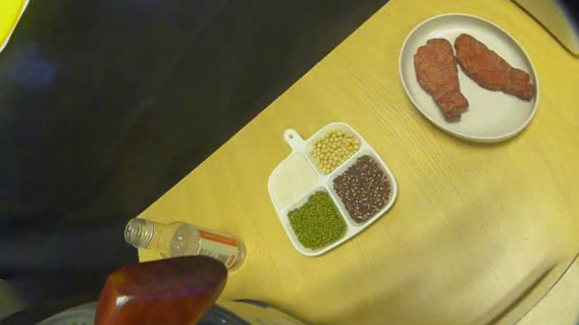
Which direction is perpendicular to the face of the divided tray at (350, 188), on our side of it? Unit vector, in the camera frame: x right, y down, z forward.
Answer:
[-0.52, -0.34, -0.78]
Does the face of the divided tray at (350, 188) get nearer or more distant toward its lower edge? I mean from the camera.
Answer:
Nearer
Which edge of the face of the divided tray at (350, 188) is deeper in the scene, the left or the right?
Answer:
The left edge
